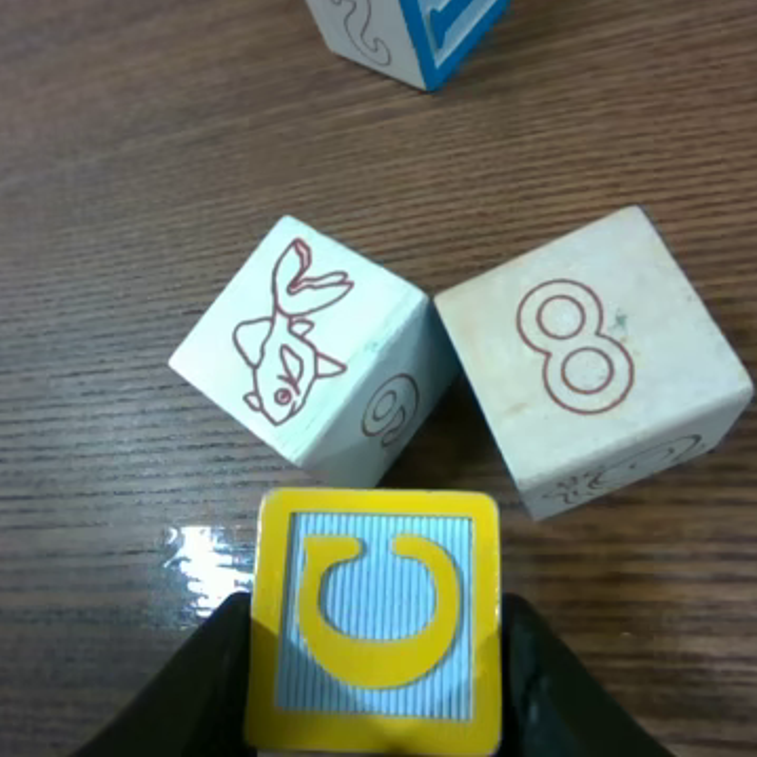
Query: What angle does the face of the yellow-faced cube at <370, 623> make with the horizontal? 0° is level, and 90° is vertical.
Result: 9 degrees
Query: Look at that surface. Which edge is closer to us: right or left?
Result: right
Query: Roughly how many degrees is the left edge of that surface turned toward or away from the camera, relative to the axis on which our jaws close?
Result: away by 8 degrees
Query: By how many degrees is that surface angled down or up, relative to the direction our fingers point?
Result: up by 44 degrees
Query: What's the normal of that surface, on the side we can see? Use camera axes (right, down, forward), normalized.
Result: x=-0.13, y=-0.33, z=-0.93
